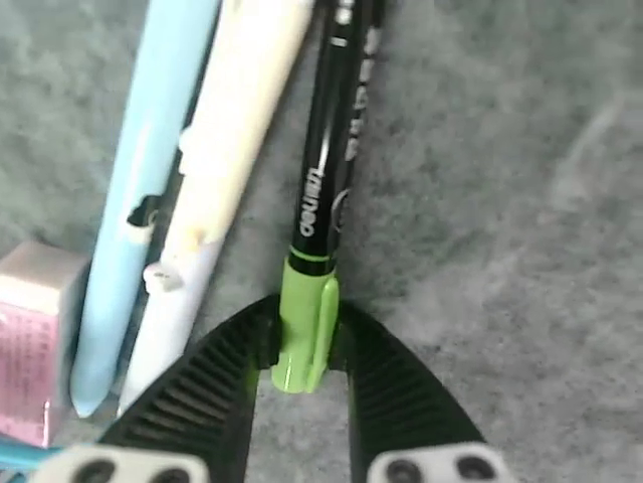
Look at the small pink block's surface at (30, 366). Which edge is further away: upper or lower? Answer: lower
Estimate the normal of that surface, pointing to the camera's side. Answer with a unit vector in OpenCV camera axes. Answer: x=-0.04, y=0.48, z=-0.88
